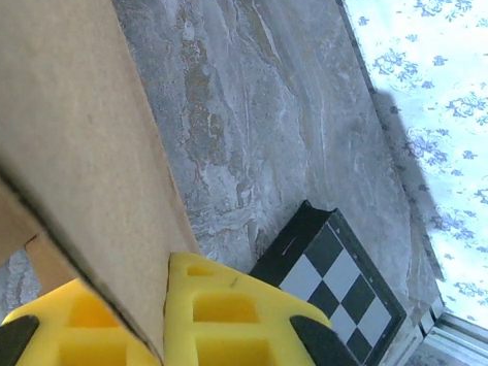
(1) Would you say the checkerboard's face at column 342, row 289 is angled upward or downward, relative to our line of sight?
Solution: down
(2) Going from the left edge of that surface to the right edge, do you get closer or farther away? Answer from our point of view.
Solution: farther away
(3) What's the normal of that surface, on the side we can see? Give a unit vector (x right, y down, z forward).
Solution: x=0.61, y=0.16, z=-0.78
